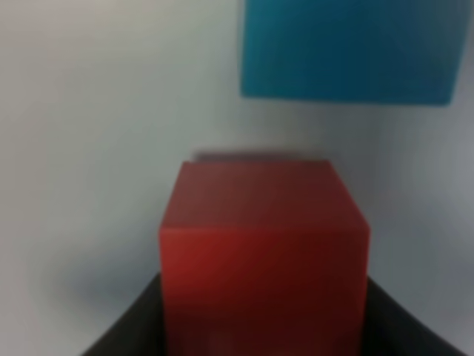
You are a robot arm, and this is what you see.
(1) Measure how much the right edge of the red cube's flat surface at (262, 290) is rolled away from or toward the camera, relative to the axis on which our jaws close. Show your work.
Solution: Normal (right, down, forward): x=0.01, y=0.32, z=-0.95
Line between the fingertips: x=1.00, y=0.01, z=0.03
Result: toward by 1 deg
